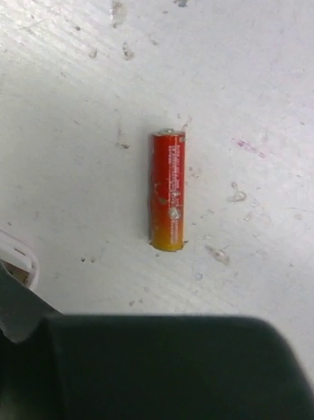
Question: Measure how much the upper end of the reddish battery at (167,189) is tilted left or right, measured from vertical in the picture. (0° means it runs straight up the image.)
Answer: 1° right

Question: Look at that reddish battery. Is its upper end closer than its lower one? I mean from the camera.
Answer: Yes

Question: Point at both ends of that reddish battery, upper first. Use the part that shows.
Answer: (168,129) and (166,250)

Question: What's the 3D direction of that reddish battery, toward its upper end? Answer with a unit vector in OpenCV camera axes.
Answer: [0.01, -0.96, -0.29]

